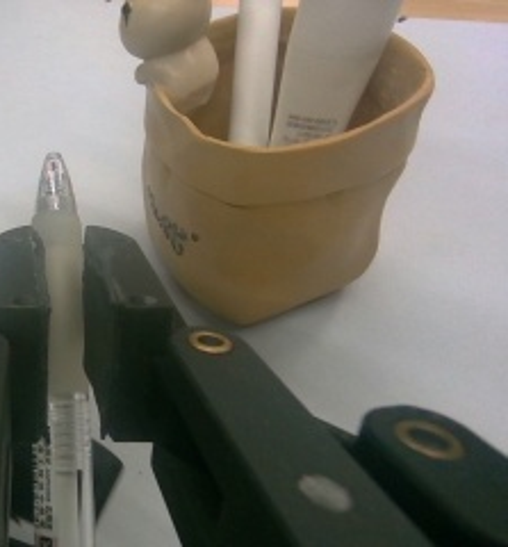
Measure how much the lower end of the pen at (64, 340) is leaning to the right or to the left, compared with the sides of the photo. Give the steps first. Ends: lower (74, 545); upper (55, 153)
Result: 3 deg right
